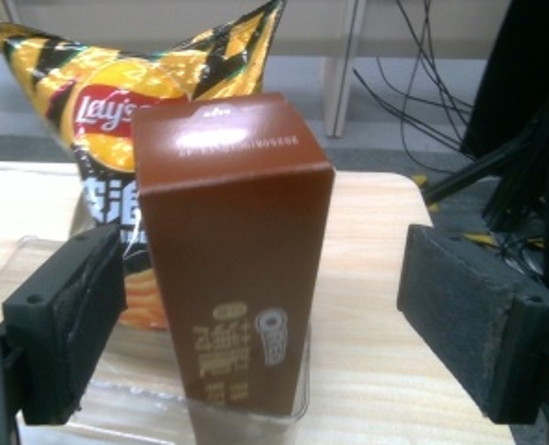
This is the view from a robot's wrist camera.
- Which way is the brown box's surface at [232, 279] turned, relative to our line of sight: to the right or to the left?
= Right.
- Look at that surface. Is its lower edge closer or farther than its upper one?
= Farther.
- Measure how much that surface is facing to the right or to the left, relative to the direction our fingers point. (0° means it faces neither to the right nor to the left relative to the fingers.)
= Right by 11 degrees.
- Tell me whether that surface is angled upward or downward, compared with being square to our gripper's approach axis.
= Down.
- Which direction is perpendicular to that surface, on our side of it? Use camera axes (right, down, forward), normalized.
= [0.26, 0.65, -0.71]
